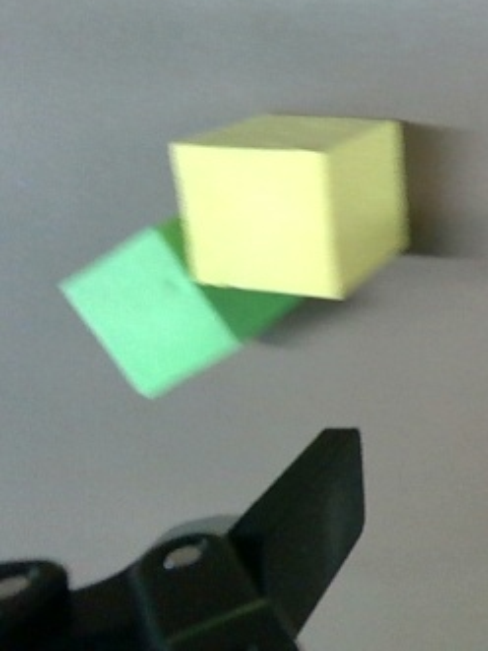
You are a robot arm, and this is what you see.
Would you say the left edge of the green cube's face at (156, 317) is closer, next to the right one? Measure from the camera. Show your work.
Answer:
Normal (right, down, forward): (-0.57, 0.42, -0.71)
Result: Nope
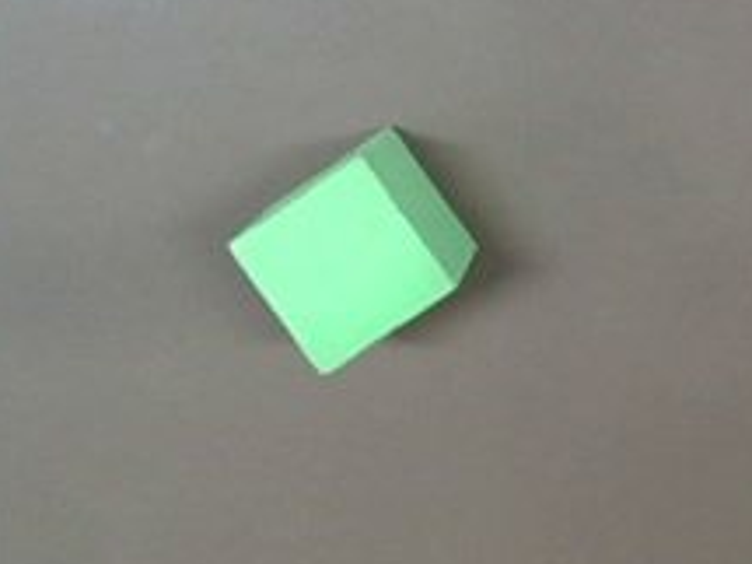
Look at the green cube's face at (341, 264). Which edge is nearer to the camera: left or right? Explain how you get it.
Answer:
Normal (right, down, forward): (-0.21, 0.25, -0.95)
Result: The right edge
